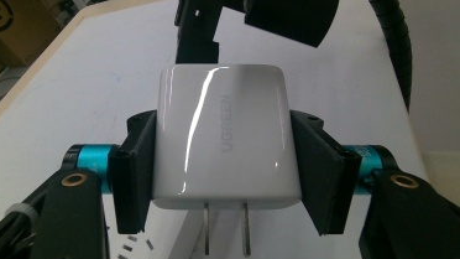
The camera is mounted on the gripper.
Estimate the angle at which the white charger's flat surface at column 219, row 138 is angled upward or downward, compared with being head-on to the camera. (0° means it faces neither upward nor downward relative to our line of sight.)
23 deg upward

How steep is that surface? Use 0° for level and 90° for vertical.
22 deg

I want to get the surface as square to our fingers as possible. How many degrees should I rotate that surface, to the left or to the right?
Turn it 3 deg to the right

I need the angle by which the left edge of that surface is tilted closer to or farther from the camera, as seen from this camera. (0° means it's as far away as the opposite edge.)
2 deg closer to the camera

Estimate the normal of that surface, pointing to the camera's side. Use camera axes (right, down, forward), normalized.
[0.07, -0.42, -0.91]

